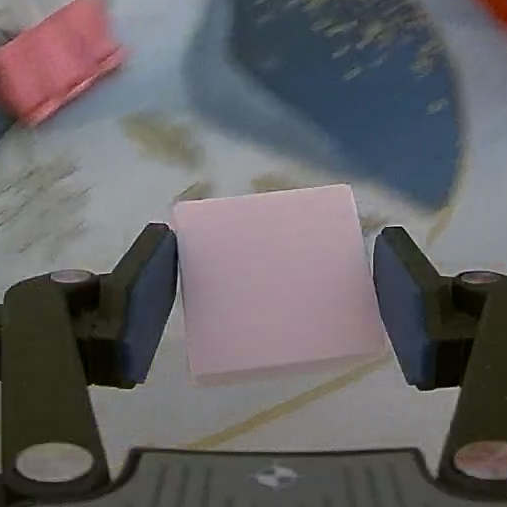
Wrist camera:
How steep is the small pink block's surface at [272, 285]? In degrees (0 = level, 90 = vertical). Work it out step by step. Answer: Normal (right, down, forward): [-0.06, -0.32, -0.95]
Up: [0.12, -0.47, -0.88]
Result: 14 degrees.
